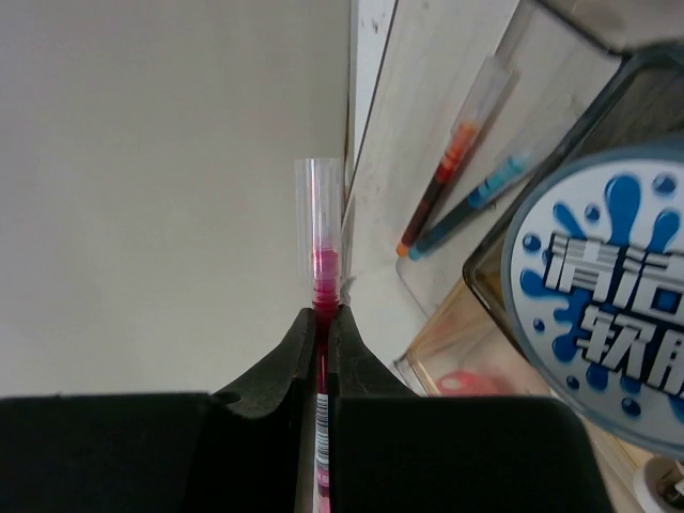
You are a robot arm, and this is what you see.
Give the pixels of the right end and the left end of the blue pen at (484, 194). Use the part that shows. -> (570, 121) and (409, 258)
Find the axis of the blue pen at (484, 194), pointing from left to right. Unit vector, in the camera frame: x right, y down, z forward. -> x=0.29, y=-0.37, z=-0.88
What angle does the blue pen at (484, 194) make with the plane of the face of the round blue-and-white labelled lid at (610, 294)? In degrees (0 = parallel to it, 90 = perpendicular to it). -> 3°
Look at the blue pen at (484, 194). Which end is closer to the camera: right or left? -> right
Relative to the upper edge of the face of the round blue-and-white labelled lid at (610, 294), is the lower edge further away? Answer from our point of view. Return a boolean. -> true
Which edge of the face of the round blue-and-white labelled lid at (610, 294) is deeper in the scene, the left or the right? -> left
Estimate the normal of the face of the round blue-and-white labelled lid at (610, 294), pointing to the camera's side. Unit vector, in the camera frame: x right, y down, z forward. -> x=-0.86, y=0.24, z=-0.44
